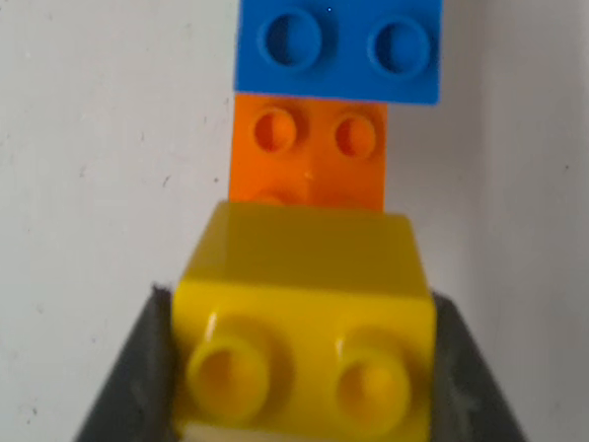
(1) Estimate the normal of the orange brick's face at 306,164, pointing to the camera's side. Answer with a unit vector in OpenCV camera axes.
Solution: [0.01, 0.26, -0.96]
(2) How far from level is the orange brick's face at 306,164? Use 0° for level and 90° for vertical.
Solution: 6 degrees
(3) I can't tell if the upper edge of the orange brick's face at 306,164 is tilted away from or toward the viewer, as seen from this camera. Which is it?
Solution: Toward
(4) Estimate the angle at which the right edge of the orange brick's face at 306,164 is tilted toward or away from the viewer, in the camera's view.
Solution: 2 degrees away
